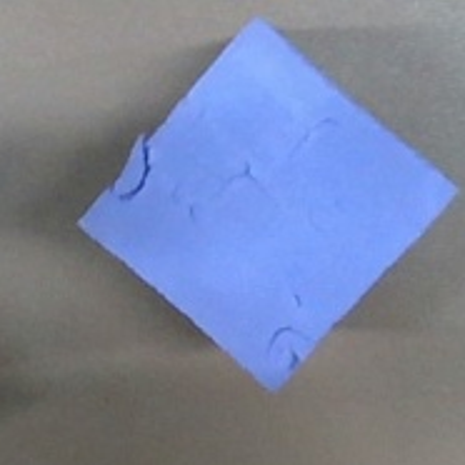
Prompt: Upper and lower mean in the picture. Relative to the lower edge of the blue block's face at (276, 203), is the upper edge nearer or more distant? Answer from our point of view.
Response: Nearer.

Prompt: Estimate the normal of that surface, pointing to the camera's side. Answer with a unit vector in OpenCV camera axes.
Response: [-0.09, 0.18, -0.98]

